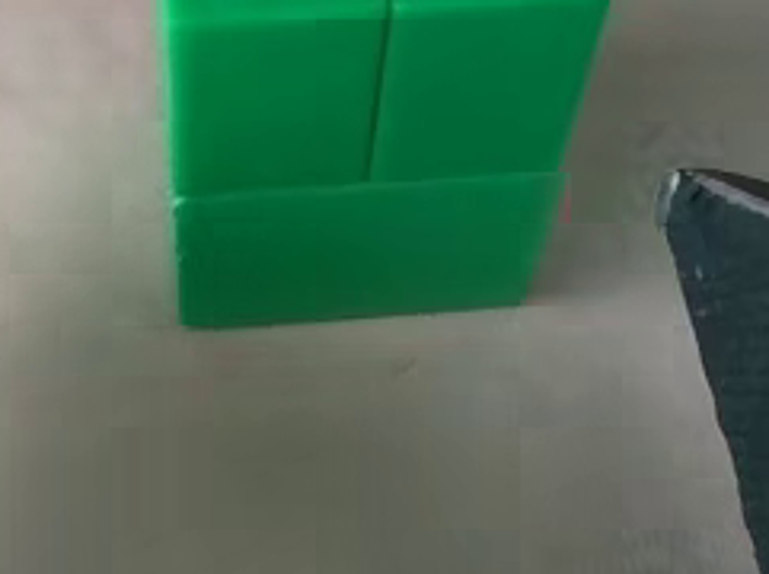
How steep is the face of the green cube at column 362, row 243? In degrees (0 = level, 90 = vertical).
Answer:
87 deg
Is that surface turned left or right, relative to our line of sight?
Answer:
Right
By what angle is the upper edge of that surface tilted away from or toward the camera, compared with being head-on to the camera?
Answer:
Toward the camera by 50 deg
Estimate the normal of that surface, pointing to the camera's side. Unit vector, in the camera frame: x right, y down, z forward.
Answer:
x=0.15, y=0.78, z=-0.61
